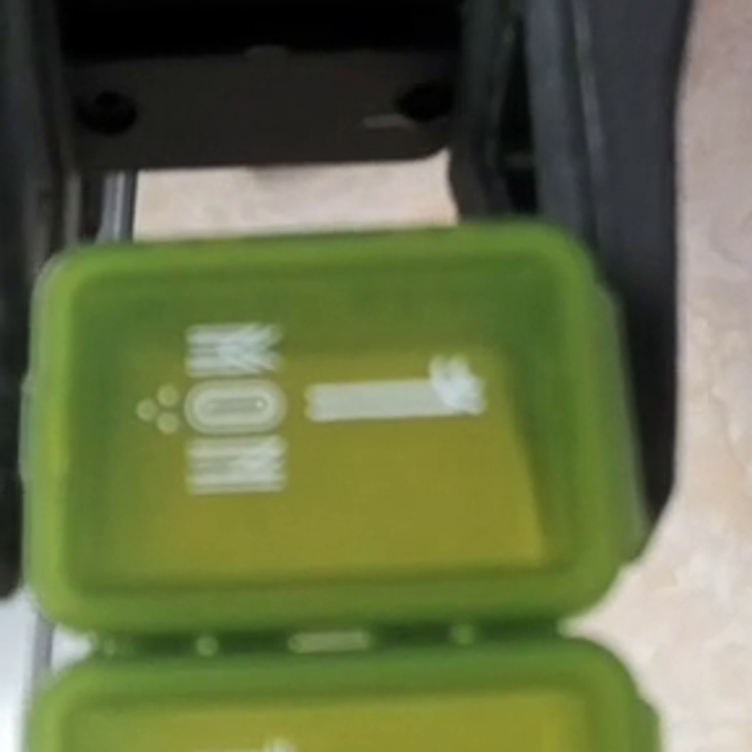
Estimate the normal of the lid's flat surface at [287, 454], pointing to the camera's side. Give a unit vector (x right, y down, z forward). (0.01, -0.36, -0.93)
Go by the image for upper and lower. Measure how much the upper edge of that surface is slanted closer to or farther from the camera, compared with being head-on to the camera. farther by 18°
